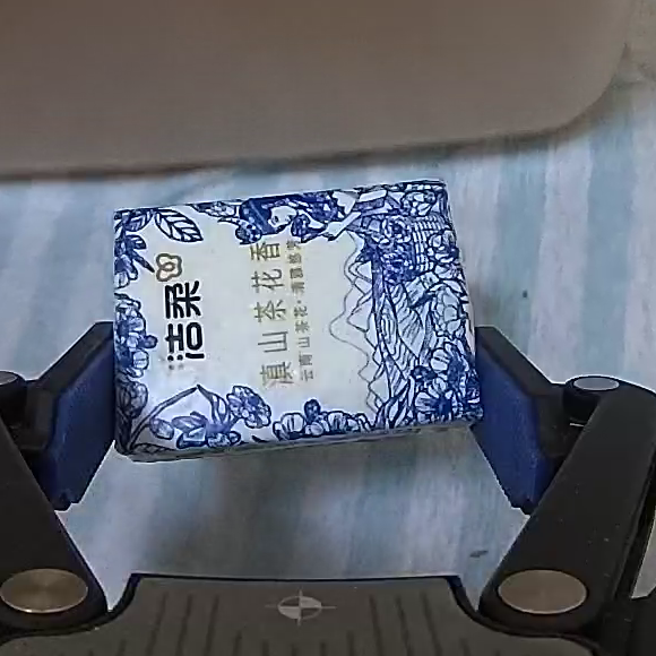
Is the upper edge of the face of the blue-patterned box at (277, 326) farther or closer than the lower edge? farther
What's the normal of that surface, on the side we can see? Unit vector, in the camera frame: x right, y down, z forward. [0.02, -0.26, -0.97]
